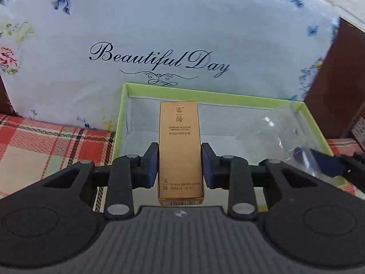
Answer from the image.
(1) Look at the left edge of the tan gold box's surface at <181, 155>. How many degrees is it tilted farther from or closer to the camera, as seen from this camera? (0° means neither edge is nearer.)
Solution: 3° closer to the camera
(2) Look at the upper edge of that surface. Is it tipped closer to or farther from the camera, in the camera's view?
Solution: Farther from the camera
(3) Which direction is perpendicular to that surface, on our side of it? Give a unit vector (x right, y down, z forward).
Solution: (0.05, -0.47, -0.88)
